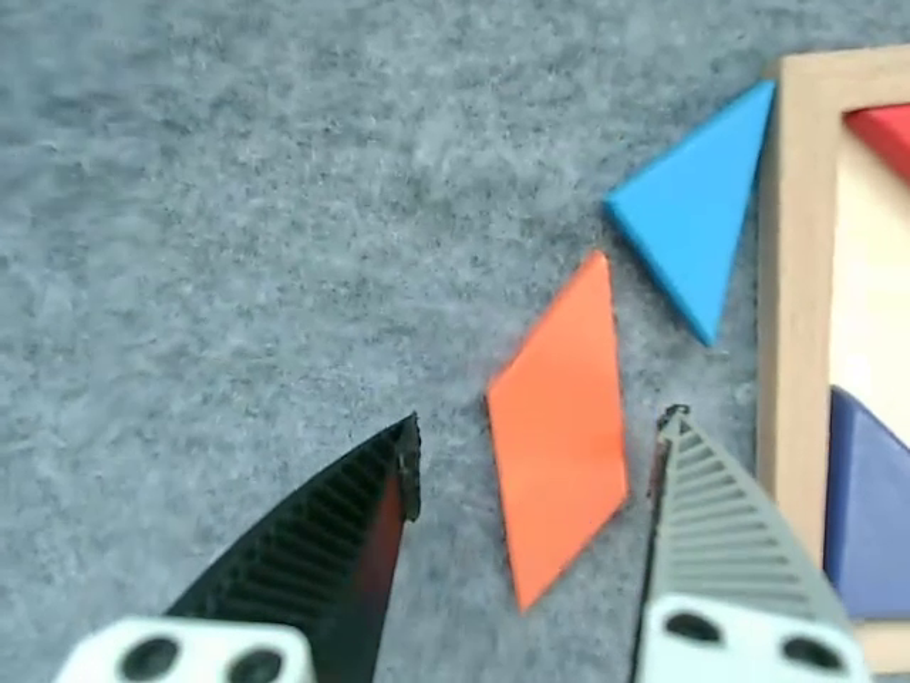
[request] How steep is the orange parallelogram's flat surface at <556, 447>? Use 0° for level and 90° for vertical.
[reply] 6 deg.
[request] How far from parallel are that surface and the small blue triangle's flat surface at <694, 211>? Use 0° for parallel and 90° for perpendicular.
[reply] 4 deg.
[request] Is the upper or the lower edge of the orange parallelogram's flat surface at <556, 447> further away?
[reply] Lower.
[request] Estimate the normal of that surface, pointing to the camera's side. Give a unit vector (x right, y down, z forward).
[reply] [0.06, 0.17, -0.98]
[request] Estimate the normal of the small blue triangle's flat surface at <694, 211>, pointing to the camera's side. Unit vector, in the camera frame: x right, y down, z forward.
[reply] [0.00, 0.15, -0.99]
